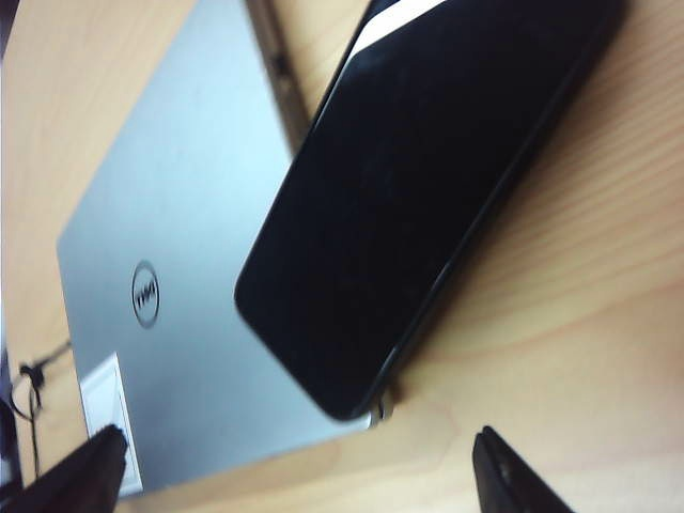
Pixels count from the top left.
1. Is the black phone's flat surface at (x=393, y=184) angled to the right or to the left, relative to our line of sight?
to the left
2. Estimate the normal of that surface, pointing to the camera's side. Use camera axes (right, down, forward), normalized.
x=-0.58, y=-0.03, z=-0.81
